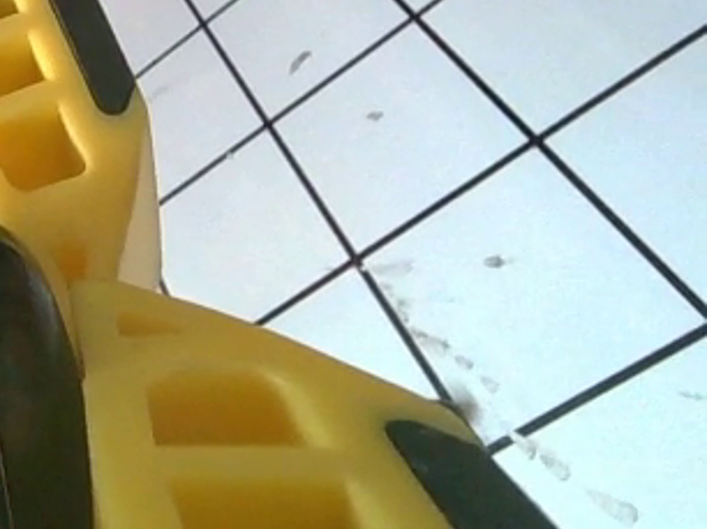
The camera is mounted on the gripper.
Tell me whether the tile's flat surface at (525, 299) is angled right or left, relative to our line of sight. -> left
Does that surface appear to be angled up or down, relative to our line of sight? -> up
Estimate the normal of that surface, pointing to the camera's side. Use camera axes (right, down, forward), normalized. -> [-0.40, -0.36, -0.85]
